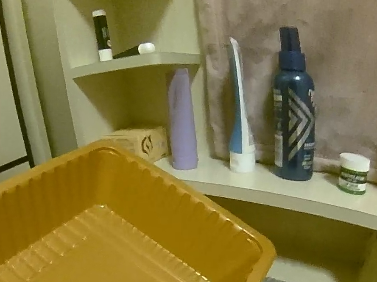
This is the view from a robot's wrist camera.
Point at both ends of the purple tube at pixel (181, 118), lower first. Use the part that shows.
(184, 169) and (177, 68)

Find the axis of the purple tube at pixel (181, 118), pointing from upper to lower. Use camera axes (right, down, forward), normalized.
(0.04, 0.98, 0.17)

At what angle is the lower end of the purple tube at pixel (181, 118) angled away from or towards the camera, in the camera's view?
Away by 6 degrees

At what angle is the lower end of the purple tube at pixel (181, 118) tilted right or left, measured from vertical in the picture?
Right by 4 degrees

